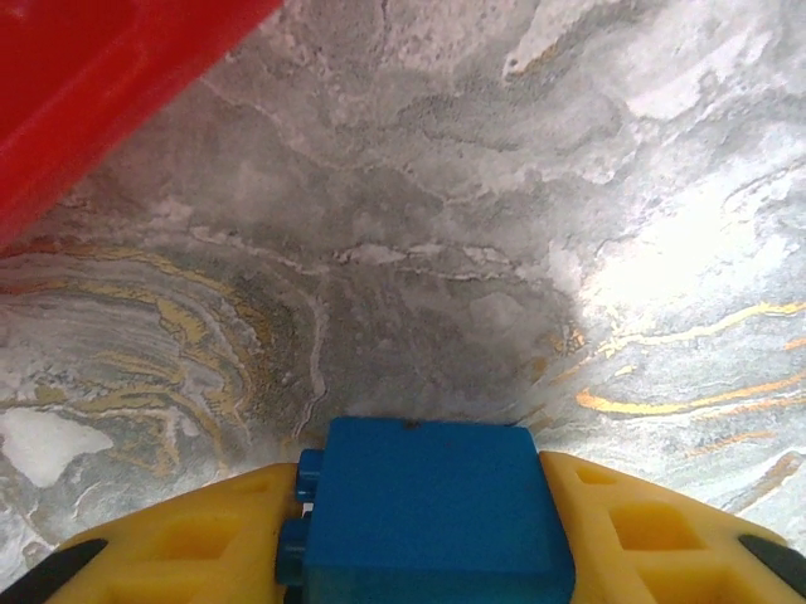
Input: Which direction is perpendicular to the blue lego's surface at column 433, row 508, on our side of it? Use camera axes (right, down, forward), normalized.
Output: [0.08, -0.91, -0.41]
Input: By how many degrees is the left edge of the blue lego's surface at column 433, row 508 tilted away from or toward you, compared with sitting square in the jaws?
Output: 5° toward me.
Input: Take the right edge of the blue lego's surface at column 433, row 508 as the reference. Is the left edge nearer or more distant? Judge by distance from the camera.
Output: Nearer.
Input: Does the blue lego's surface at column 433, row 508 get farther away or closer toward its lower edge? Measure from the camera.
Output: Closer.
